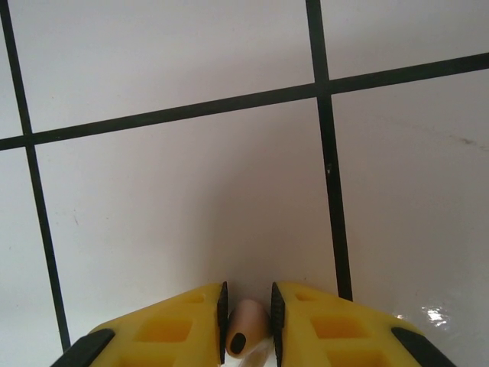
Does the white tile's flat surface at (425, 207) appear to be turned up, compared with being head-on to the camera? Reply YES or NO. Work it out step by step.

Normal (right, down, forward): (-0.19, 0.09, -0.98)
Result: NO

